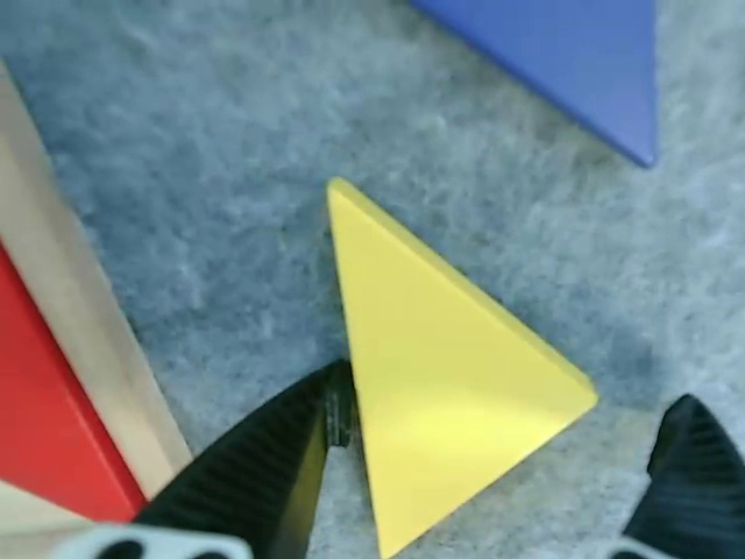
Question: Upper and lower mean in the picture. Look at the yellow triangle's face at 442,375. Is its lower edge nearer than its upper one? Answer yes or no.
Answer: no

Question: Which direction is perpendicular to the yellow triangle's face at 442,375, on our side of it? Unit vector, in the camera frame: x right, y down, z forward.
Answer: [-0.10, 0.42, -0.90]

